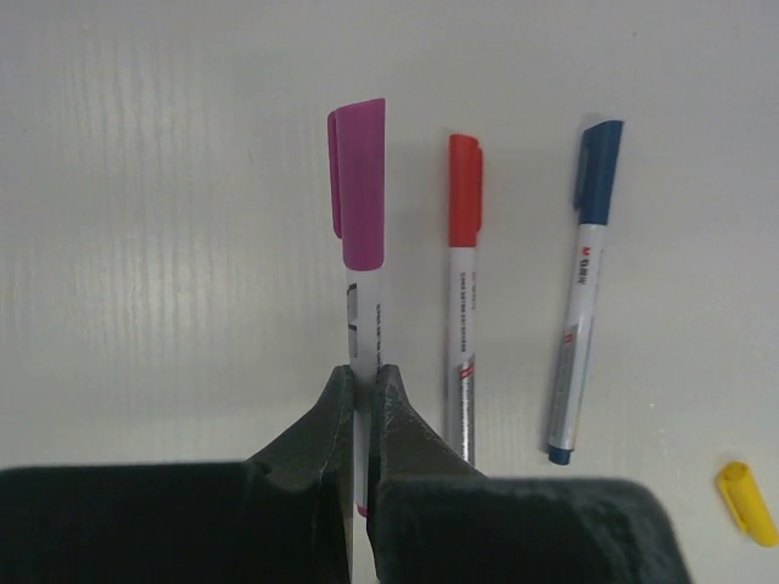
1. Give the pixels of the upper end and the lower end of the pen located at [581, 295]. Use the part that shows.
[603, 121] and [559, 464]
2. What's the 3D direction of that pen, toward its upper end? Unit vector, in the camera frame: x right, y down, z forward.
x=0.10, y=-0.99, z=-0.07
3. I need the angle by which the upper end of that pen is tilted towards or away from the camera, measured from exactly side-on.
Towards the camera by 2 degrees
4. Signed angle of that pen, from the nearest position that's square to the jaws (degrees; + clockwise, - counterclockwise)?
7
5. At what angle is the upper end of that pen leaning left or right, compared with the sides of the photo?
Right by 7 degrees
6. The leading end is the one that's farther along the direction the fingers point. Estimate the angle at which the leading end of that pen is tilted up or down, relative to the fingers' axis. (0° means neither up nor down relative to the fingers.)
Up by 47 degrees
